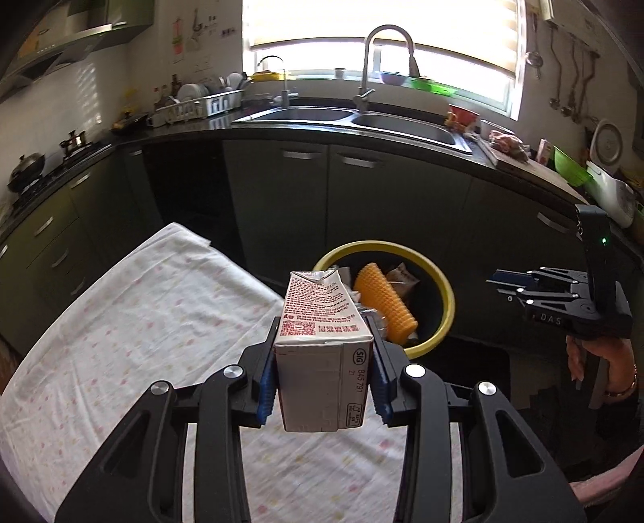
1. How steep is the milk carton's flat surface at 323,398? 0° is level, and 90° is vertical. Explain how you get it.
Normal (right, down, forward): [0.02, 0.32, -0.95]
Up: [0.02, -0.73, -0.68]
Result: 66°.
